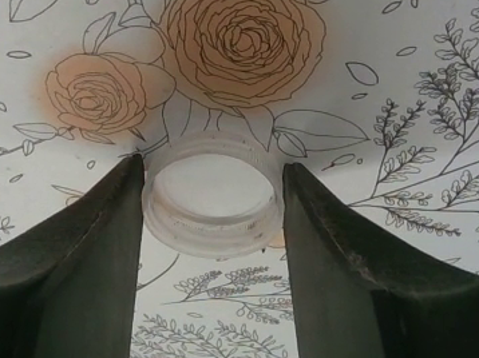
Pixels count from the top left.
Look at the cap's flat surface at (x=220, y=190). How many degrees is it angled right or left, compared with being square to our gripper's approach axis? 3° left
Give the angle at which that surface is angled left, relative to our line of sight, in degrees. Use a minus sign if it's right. 4
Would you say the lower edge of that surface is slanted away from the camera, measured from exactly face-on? Yes
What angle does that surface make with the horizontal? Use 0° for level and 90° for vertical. 5°
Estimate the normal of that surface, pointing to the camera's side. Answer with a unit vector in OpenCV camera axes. x=-0.02, y=0.65, z=-0.76
